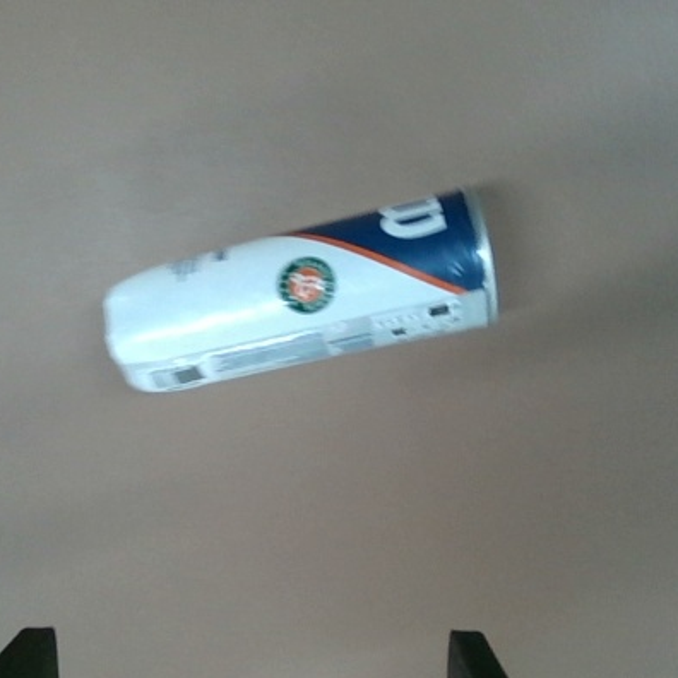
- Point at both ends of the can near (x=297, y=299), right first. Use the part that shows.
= (x=491, y=253) and (x=107, y=345)
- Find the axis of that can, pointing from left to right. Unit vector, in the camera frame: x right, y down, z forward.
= x=0.97, y=-0.21, z=-0.11
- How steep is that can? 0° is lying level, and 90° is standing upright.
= 0°.
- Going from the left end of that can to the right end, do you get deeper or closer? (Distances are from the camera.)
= Closer.
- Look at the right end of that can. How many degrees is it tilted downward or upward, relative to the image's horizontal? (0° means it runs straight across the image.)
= Upward by 13°.
